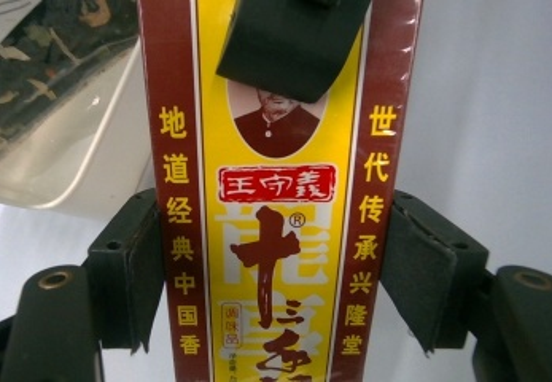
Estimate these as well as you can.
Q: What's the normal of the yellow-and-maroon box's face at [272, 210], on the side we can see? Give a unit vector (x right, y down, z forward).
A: x=0.11, y=0.31, z=-0.95
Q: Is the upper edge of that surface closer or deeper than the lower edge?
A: closer
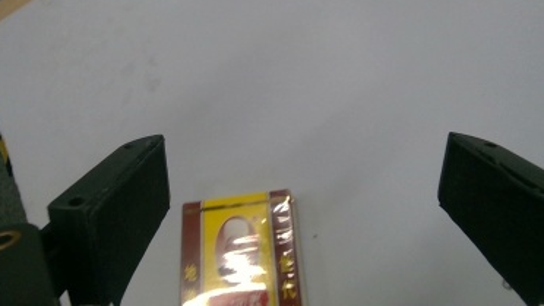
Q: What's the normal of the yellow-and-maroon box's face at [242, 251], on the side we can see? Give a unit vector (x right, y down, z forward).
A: x=-0.17, y=-0.37, z=-0.91
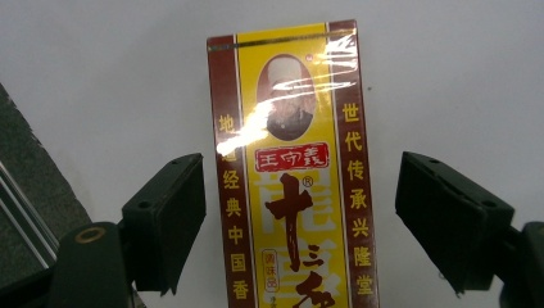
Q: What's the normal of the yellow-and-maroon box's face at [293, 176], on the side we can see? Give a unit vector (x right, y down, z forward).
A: x=-0.08, y=0.00, z=-1.00
